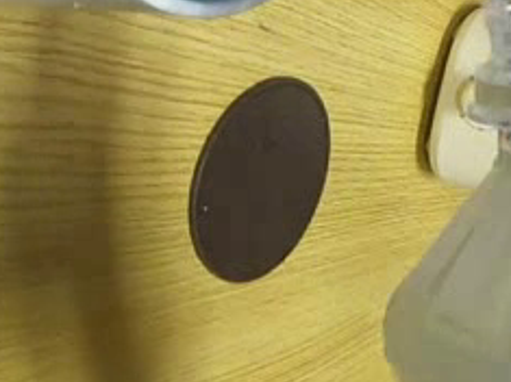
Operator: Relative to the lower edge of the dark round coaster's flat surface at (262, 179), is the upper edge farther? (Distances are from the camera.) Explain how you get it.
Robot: Normal (right, down, forward): [0.77, 0.17, -0.62]
Result: No.
